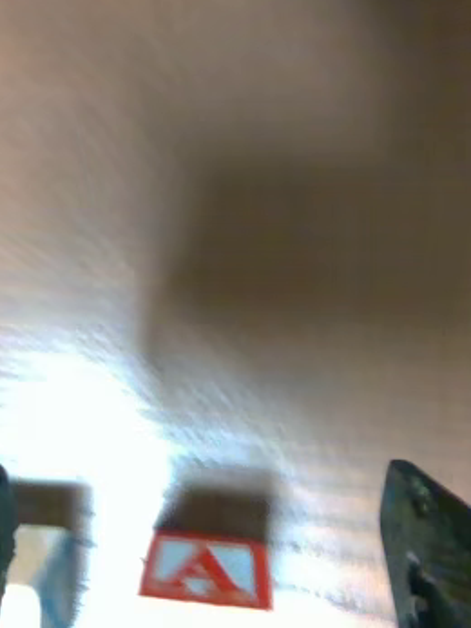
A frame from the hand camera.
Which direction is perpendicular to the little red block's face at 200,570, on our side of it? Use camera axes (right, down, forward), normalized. (0.04, -0.99, -0.16)
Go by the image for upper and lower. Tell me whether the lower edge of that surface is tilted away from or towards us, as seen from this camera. towards
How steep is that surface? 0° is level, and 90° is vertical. 86 degrees
